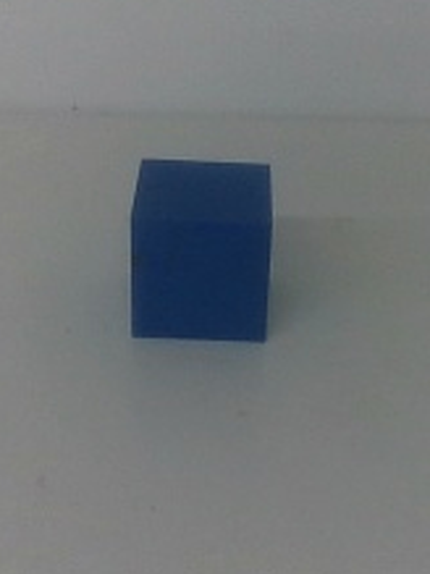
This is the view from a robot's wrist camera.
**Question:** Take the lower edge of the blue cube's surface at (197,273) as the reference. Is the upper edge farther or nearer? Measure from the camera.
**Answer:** Nearer.

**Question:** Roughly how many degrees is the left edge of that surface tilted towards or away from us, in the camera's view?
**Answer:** Away by 2 degrees.

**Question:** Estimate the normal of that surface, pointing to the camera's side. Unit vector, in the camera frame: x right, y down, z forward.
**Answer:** [-0.01, 0.59, -0.80]

